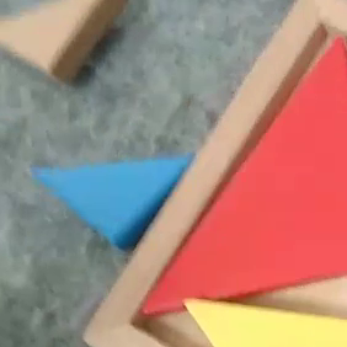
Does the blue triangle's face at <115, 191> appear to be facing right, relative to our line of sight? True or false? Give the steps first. Normal (right, down, forward): (-0.40, -0.38, -0.83)
Result: False.
